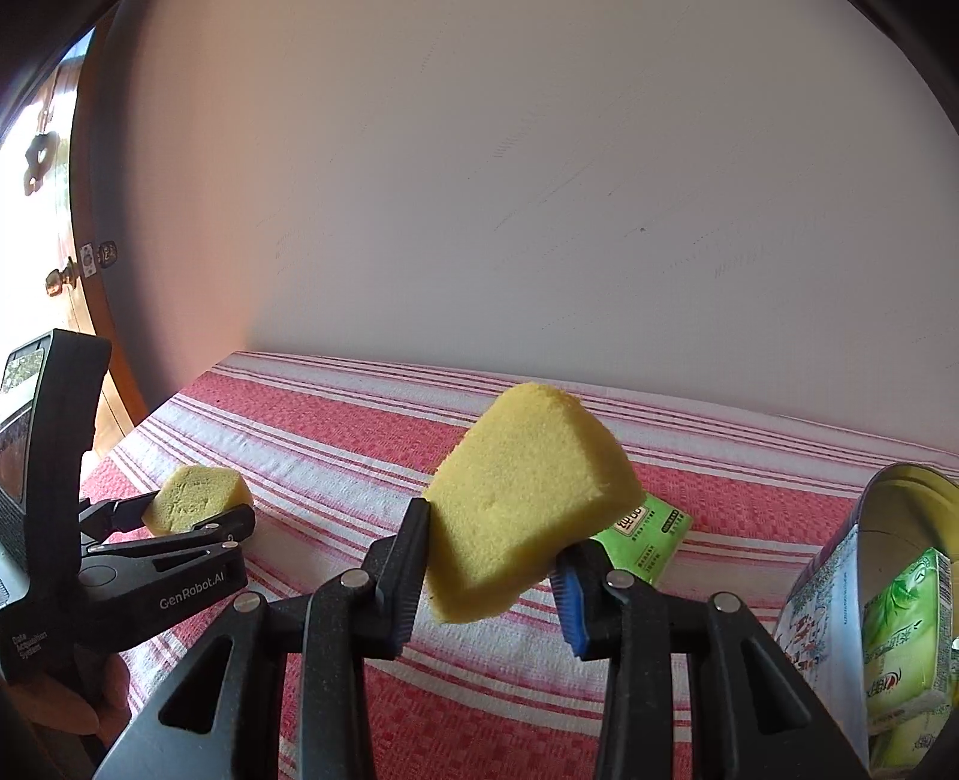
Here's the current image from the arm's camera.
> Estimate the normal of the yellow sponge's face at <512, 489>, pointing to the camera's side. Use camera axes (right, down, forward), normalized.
(-0.64, -0.44, -0.63)
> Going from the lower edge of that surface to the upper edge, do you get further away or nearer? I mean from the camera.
Further away.
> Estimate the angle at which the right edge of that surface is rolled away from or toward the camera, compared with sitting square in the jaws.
40° toward the camera.
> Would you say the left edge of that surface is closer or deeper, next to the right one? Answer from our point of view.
Deeper.
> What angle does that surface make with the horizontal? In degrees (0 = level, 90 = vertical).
45°.
